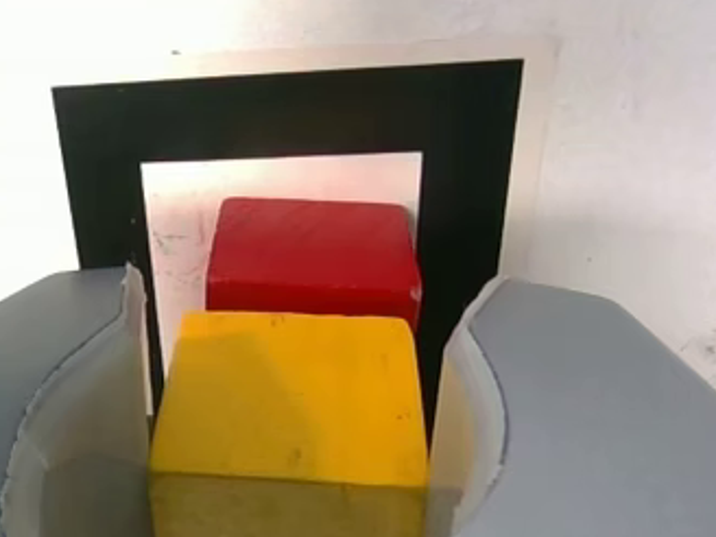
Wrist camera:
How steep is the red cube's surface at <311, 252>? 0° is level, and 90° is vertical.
88°
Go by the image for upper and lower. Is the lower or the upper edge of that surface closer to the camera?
Lower
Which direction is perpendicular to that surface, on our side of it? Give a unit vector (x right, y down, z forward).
x=0.09, y=-0.87, z=-0.48
